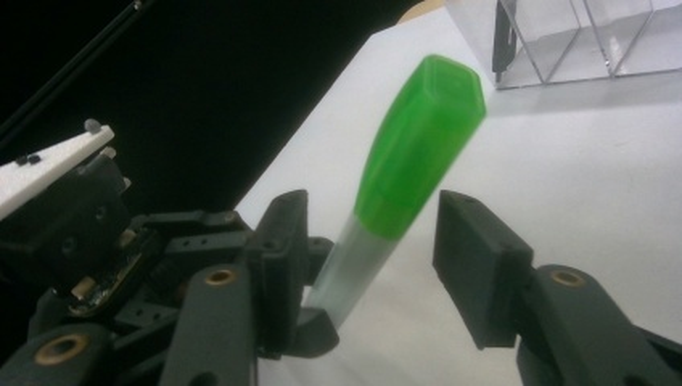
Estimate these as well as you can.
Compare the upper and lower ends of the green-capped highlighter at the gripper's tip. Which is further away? Lower.
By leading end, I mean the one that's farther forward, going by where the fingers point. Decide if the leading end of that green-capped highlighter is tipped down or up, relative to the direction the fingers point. Down.
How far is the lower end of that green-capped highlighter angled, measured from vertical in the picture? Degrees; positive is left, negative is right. 28
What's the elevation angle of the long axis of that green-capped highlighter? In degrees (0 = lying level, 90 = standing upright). 34 deg.
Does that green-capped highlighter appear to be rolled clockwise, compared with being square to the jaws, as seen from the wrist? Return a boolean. True
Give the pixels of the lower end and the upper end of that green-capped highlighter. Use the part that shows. [324, 319] and [461, 64]
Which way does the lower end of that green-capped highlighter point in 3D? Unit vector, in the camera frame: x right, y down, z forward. [-0.28, 0.70, 0.66]
